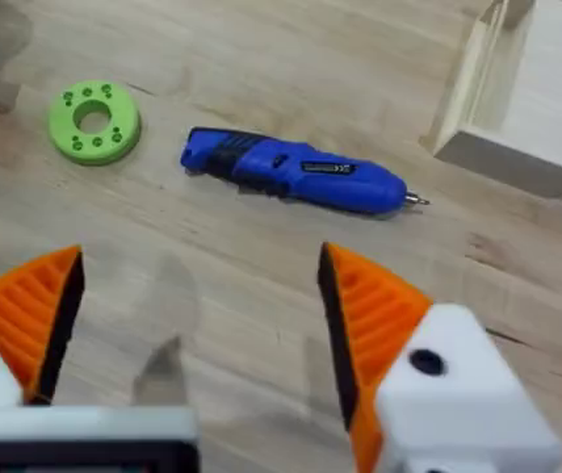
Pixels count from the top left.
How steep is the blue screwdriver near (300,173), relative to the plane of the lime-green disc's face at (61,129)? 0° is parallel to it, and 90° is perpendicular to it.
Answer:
3 degrees
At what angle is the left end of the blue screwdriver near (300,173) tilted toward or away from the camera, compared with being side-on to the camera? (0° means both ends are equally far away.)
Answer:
3 degrees toward
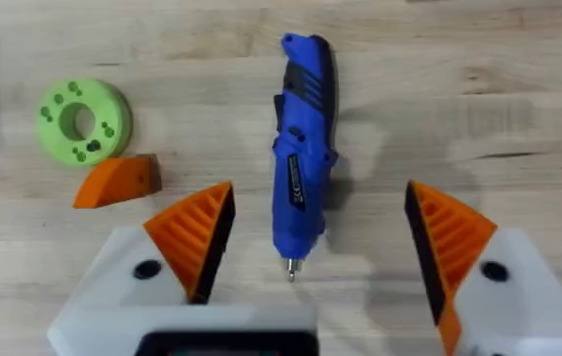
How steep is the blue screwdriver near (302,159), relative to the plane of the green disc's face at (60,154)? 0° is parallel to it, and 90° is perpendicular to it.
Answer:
3 degrees
